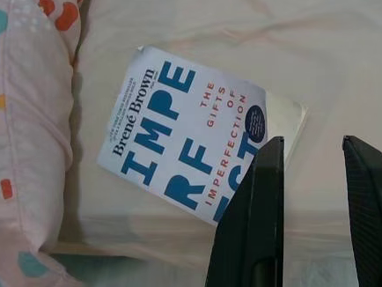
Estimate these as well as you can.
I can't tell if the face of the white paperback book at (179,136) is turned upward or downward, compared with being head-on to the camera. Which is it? upward
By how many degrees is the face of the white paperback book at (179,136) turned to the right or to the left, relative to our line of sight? to the left by 32 deg
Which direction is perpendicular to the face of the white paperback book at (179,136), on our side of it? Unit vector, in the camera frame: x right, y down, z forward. (-0.50, -0.12, -0.86)
